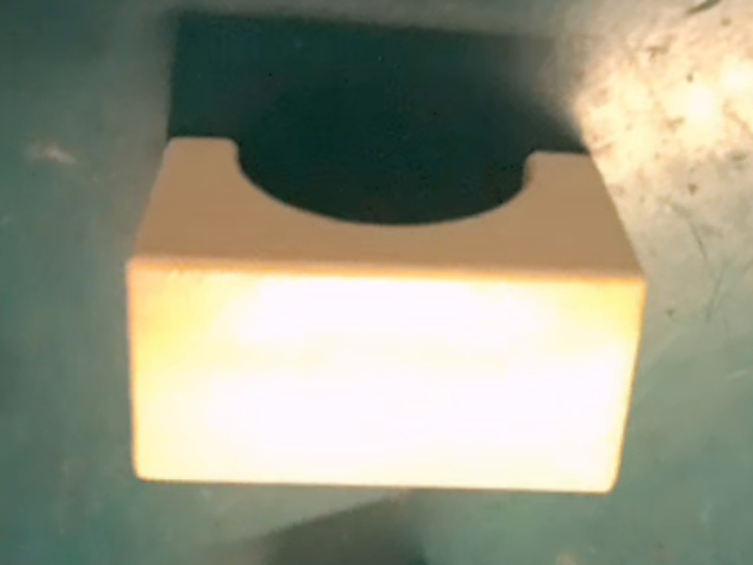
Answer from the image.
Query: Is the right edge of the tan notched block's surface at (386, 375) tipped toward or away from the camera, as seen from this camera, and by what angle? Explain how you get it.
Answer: Normal (right, down, forward): (0.03, 0.55, -0.83)
Result: Away from the camera by 2°
